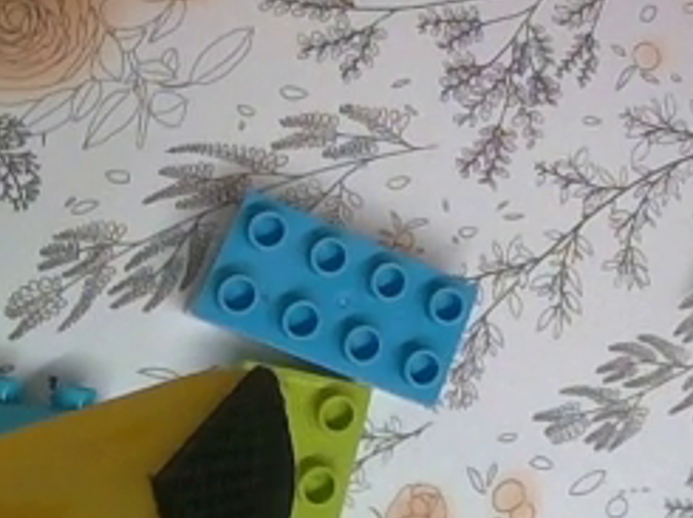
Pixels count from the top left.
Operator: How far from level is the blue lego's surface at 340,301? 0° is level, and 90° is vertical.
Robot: 1 degree
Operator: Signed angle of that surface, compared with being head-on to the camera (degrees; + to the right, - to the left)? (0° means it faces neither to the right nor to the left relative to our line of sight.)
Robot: 12
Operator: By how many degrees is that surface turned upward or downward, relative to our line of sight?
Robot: upward by 1 degree
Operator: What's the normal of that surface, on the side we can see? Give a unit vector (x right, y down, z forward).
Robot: [0.21, -0.05, -0.98]
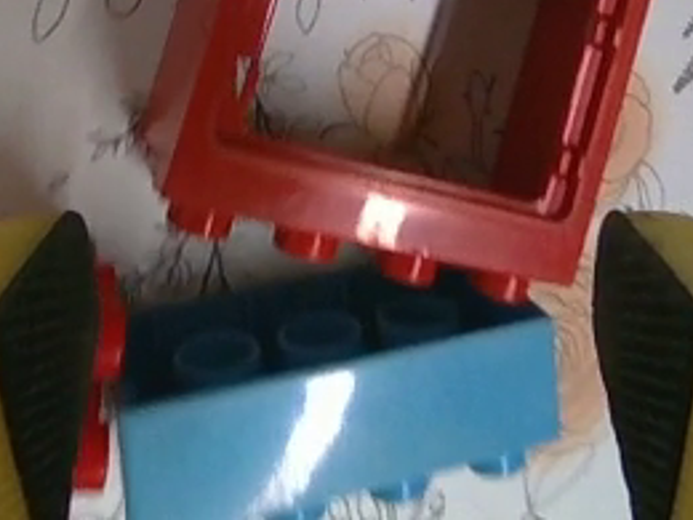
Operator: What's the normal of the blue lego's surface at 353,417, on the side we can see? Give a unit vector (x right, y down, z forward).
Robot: [0.29, 0.34, -0.89]
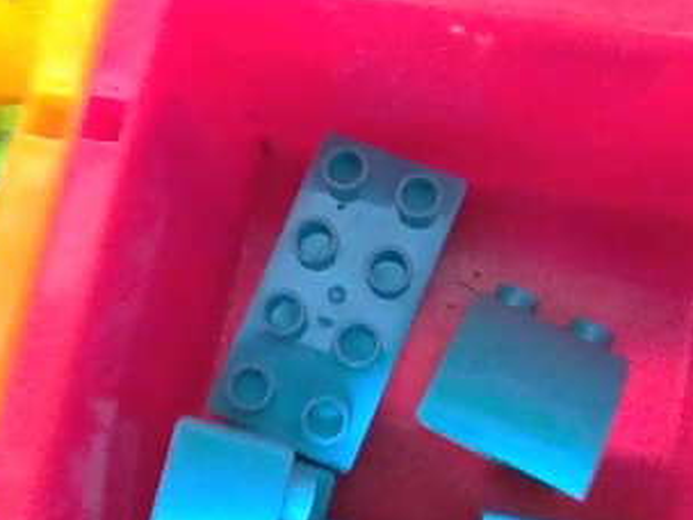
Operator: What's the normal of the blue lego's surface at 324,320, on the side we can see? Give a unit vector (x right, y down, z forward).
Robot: [-0.03, -0.20, -0.98]
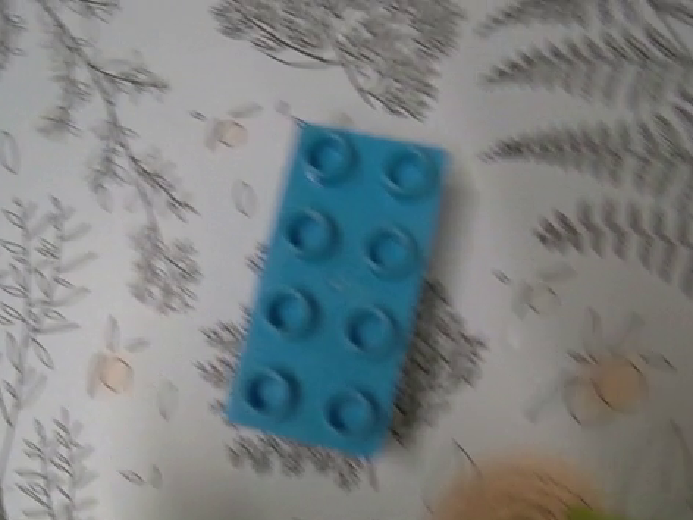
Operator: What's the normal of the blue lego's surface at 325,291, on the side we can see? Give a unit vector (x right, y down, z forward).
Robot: [0.00, -0.22, -0.98]
